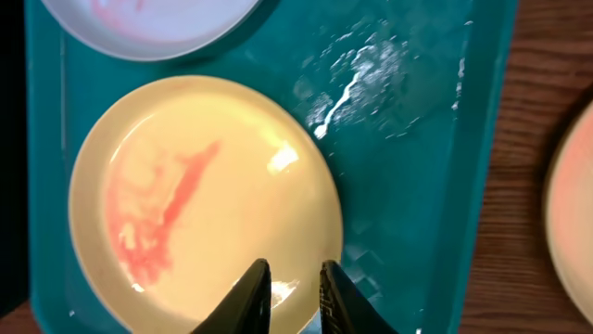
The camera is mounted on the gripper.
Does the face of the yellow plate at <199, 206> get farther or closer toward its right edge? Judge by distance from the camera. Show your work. Normal (right, down, forward): [-0.18, 0.13, -0.97]
Result: closer
